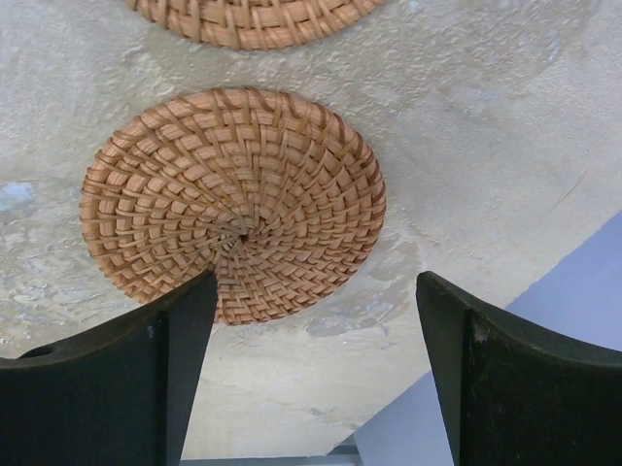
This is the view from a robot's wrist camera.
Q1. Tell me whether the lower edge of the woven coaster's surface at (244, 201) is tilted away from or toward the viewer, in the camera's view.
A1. Away from the viewer.

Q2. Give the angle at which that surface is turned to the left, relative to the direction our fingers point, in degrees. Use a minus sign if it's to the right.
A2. -12

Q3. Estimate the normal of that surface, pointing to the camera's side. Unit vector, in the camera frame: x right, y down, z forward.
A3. [0.19, 0.62, -0.76]

